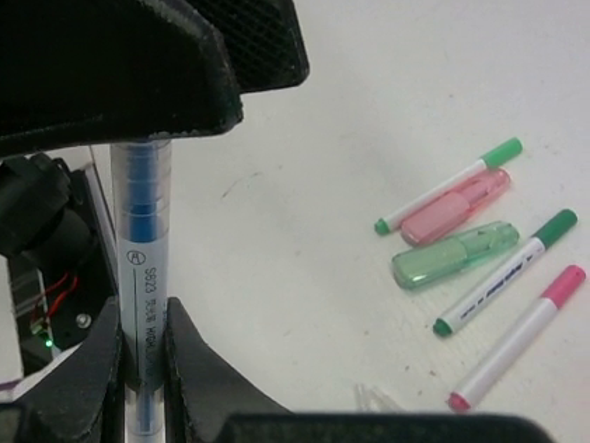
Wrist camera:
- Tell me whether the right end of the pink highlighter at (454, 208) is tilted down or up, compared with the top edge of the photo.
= up
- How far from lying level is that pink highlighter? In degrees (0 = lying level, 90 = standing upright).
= 3 degrees
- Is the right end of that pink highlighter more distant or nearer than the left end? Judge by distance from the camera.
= more distant
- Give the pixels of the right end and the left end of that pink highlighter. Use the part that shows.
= (507, 173) and (405, 240)
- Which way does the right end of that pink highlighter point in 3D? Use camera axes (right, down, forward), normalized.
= x=0.82, y=-0.55, z=0.18
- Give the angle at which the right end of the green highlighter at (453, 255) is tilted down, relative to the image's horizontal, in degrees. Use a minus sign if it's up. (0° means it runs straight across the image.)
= -21
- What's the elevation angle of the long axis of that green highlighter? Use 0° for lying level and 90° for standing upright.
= 2 degrees
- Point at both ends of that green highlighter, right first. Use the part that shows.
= (517, 231) and (394, 277)
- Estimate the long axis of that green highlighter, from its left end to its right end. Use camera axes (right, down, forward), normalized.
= x=0.92, y=-0.38, z=0.04
